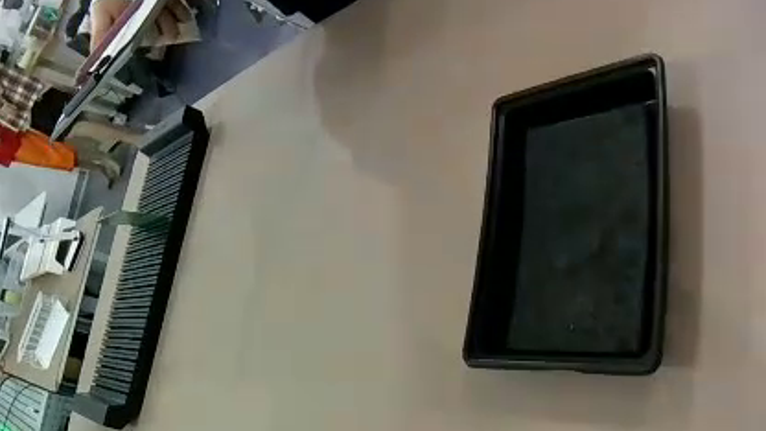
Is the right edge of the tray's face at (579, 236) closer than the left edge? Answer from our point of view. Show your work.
Normal (right, down, forward): (-0.74, -0.35, -0.57)
Result: Yes.

